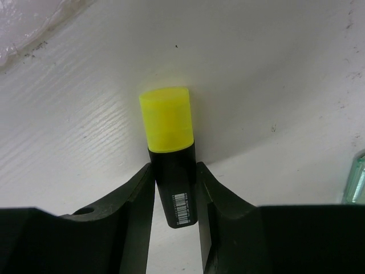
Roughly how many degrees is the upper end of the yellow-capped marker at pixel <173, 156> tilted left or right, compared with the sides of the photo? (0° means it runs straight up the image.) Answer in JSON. {"direction": "left", "degrees": 8}
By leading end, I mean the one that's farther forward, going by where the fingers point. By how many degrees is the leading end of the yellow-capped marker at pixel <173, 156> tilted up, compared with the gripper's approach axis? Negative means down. 66
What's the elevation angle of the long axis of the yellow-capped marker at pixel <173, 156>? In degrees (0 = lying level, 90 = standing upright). 6 deg
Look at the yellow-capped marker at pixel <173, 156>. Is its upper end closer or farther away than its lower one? Closer
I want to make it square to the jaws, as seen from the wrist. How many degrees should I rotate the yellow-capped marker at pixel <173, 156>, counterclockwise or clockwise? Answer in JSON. {"turn": "clockwise", "degrees": 6}
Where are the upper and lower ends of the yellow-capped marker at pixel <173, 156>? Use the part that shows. <163, 88> and <183, 226>
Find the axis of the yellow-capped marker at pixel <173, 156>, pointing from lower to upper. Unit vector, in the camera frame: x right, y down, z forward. x=-0.10, y=-0.90, z=-0.43
